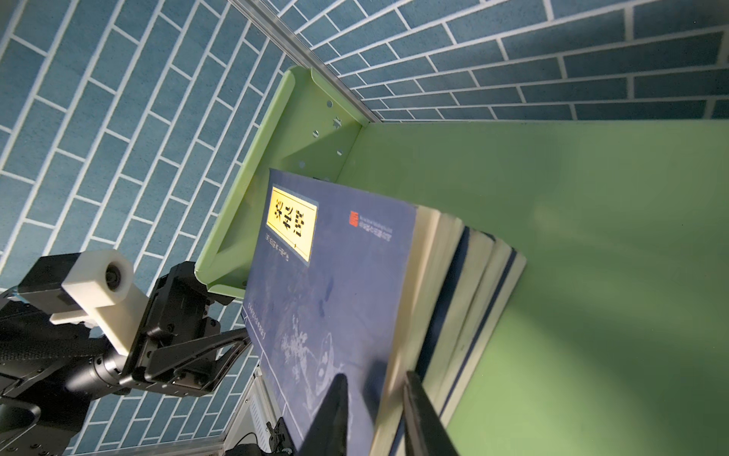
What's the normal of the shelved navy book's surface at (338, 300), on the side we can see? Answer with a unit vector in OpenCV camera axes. (-0.79, -0.16, -0.59)
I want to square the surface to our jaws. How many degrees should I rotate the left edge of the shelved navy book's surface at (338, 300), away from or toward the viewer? Turn it toward the viewer by 52 degrees.
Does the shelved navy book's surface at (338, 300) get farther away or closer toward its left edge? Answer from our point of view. Farther away.
